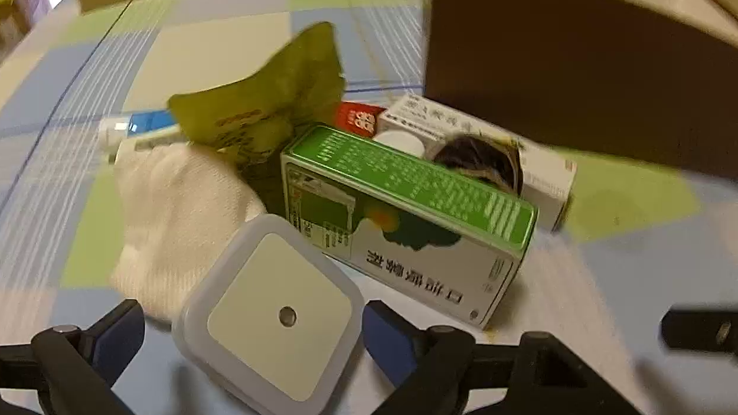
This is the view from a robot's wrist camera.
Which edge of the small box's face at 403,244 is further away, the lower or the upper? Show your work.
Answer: Normal (right, down, forward): [-0.46, 0.59, -0.67]
Result: the lower edge
